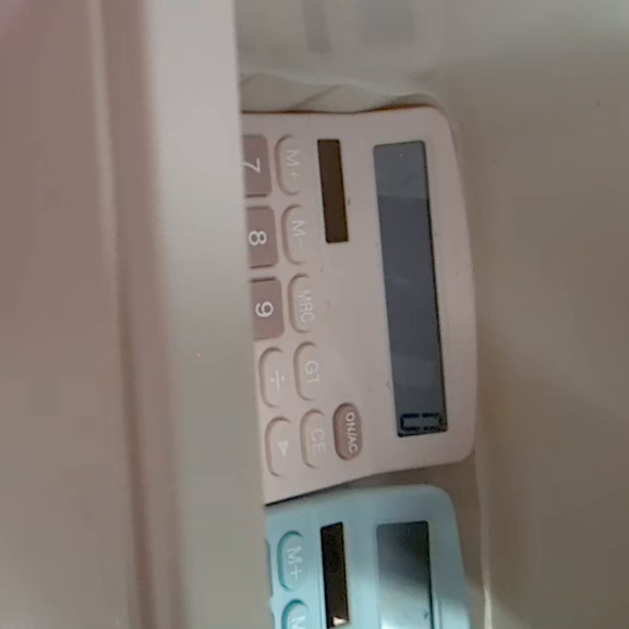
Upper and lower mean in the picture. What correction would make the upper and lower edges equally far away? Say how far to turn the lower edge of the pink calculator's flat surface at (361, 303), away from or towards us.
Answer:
turn it 3 deg away from us
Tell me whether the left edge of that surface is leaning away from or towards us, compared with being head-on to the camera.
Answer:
towards
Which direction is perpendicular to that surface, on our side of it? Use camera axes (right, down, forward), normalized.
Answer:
(0.61, -0.03, -0.80)
